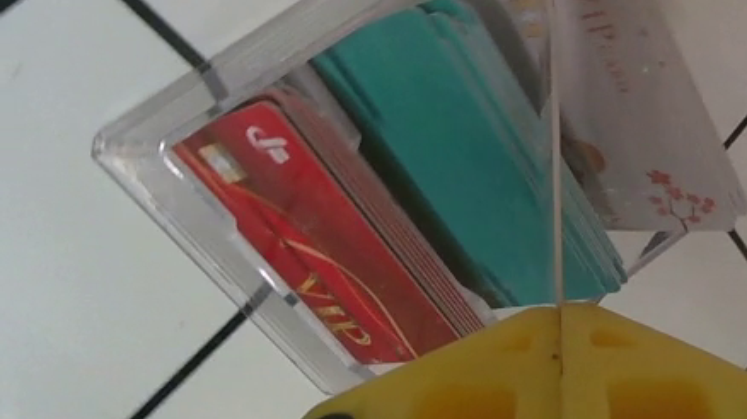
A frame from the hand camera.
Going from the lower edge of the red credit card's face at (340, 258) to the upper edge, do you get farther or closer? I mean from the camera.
closer
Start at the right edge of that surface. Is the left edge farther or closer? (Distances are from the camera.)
farther
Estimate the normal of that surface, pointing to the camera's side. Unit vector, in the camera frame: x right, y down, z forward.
[-0.39, 0.68, -0.62]
